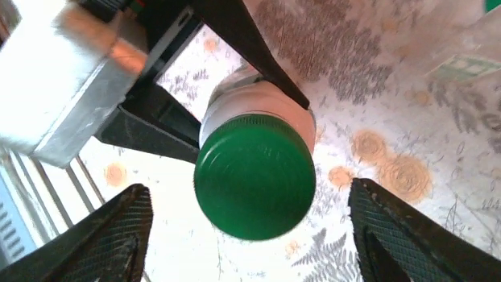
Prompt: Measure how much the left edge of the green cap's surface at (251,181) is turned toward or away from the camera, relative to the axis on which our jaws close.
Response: 1 degree away from the camera

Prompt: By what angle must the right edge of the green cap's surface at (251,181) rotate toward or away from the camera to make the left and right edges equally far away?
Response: 0 degrees

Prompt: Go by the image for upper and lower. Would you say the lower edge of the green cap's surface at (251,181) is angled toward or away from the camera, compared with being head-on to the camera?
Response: away from the camera

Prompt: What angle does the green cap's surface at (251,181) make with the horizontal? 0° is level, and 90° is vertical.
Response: 20 degrees

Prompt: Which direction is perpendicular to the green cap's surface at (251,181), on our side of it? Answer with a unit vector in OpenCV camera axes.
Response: x=0.00, y=0.31, z=-0.95

